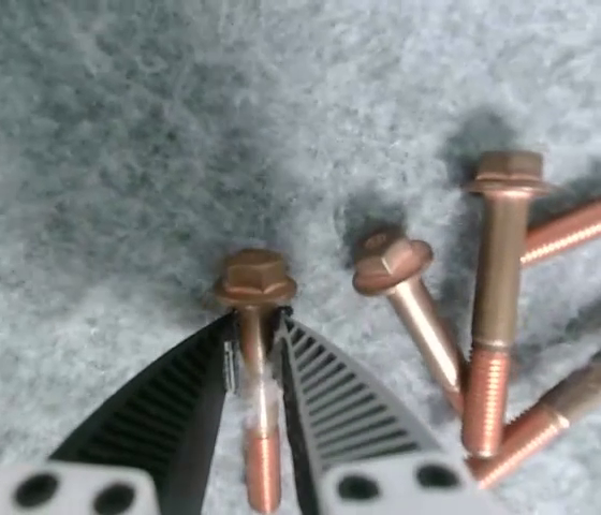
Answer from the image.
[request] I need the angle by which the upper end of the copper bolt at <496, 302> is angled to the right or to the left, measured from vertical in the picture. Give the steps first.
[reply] Ends: upper <511, 151>; lower <482, 457>
Result: right by 5°
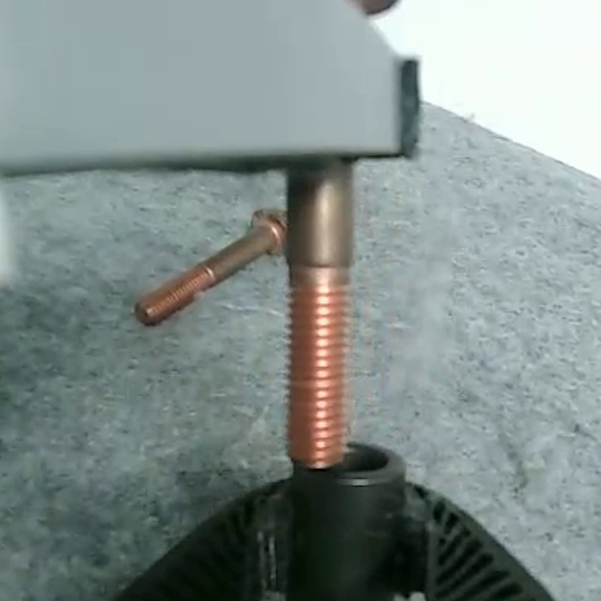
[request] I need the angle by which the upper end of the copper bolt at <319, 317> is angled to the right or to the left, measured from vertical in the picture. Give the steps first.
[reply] Ends: upper <320, 161>; lower <317, 467>
Result: right by 1°
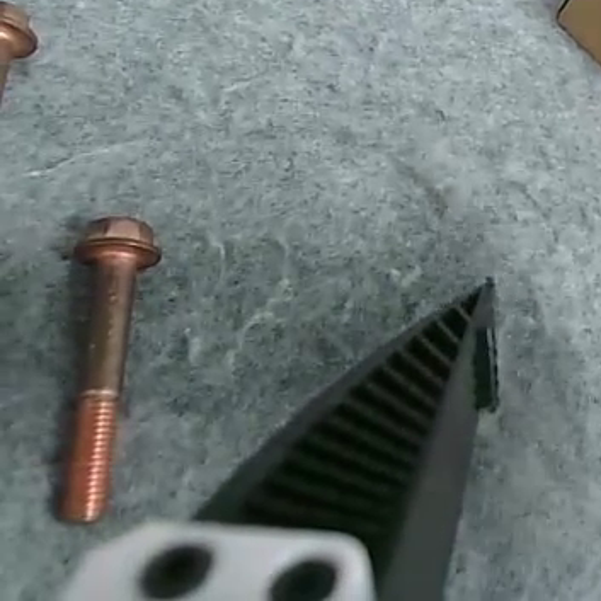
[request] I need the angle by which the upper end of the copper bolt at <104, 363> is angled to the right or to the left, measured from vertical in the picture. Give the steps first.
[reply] Ends: upper <126, 217>; lower <82, 522>
Result: right by 8°
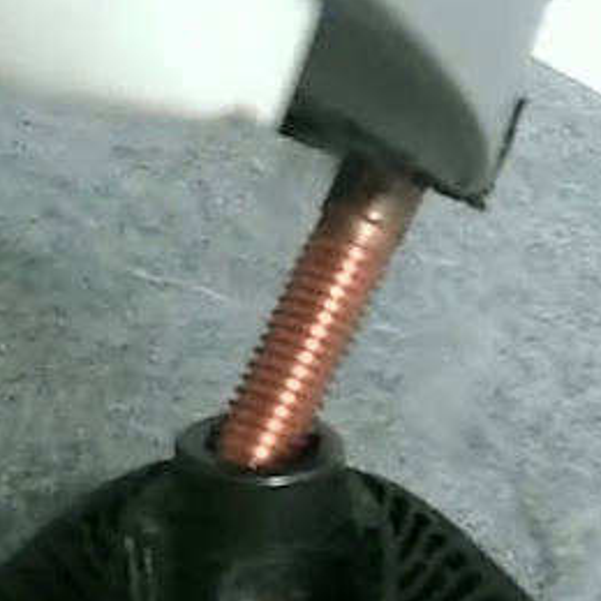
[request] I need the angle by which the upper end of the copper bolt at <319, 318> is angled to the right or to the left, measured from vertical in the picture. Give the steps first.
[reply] Ends: upper <394, 169>; lower <243, 469>
Result: right by 27°
